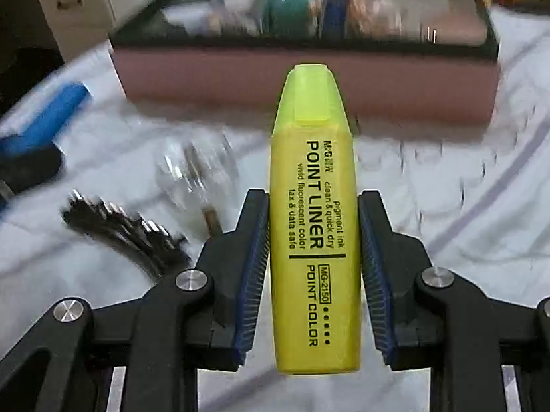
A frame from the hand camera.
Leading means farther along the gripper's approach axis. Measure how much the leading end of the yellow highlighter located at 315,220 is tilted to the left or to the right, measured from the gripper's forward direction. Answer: to the left by 2°
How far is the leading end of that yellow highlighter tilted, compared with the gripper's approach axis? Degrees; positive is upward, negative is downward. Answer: 36
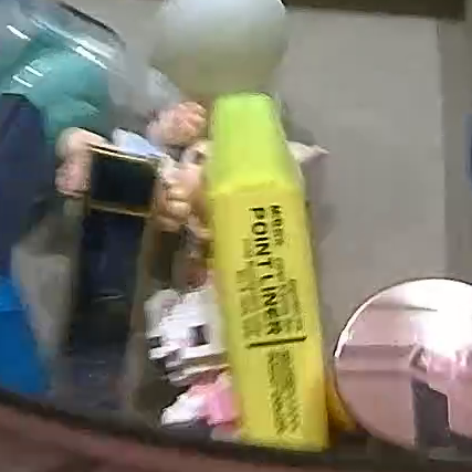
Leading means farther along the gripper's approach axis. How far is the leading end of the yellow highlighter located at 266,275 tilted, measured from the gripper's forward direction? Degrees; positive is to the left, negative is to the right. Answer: 9
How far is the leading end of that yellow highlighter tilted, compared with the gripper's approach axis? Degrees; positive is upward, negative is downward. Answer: 33
